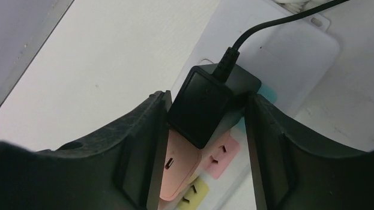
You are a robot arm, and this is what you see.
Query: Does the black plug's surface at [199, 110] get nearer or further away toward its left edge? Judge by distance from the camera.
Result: further away
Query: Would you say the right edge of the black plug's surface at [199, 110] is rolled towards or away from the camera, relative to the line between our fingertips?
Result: towards the camera
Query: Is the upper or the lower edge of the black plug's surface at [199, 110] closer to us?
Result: the upper edge
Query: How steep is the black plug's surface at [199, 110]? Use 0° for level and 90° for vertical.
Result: 13 degrees
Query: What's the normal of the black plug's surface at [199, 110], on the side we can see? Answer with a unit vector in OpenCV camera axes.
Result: x=-0.35, y=0.12, z=-0.93
